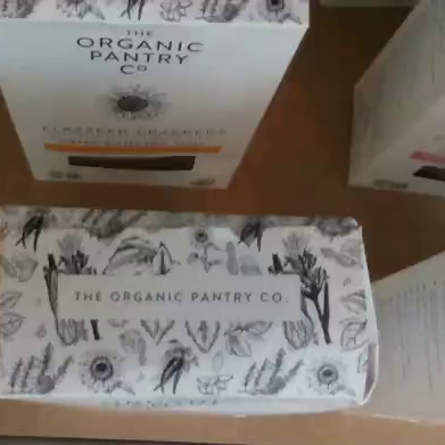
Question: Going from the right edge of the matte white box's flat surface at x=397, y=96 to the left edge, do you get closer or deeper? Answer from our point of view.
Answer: Deeper.

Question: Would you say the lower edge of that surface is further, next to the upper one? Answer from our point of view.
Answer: No.

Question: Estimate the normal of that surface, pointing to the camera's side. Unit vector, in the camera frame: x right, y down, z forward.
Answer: (-0.99, -0.10, -0.12)

